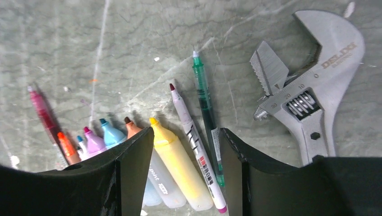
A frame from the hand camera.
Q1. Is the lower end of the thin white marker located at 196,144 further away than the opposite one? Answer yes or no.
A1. yes

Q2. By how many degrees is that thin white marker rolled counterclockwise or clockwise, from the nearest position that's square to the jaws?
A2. 23° counterclockwise

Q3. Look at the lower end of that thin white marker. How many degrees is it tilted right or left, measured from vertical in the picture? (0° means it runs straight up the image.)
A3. 22° right

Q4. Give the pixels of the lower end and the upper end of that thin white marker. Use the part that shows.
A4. 223,213 and 171,83

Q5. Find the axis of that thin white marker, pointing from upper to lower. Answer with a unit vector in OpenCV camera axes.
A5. [0.34, 0.90, 0.28]

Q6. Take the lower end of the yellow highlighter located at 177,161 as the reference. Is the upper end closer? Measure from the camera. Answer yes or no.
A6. yes

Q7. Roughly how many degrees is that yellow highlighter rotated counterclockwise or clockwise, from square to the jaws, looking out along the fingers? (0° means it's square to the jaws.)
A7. 31° counterclockwise

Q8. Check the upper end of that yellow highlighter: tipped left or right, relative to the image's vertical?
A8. left

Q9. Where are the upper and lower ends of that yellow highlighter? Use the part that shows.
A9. 151,117 and 206,210

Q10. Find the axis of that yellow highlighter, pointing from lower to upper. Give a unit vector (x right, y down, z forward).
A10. [-0.45, -0.86, -0.24]

